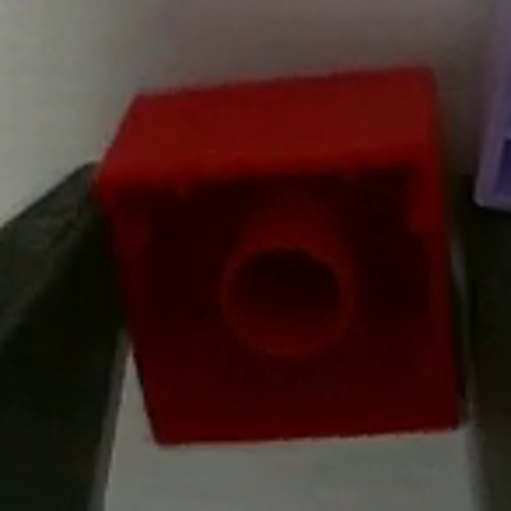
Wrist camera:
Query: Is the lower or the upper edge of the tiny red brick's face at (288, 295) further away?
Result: The lower edge
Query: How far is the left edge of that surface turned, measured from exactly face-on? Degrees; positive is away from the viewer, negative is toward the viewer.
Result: 8
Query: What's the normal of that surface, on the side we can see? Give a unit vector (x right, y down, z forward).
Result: (-0.15, 0.45, -0.88)
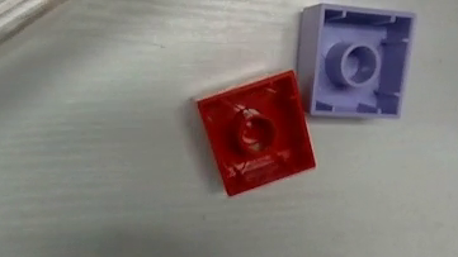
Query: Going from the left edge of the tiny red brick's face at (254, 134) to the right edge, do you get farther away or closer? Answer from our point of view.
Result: Farther away
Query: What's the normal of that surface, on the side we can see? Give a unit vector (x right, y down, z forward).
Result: (0.12, 0.14, -0.98)
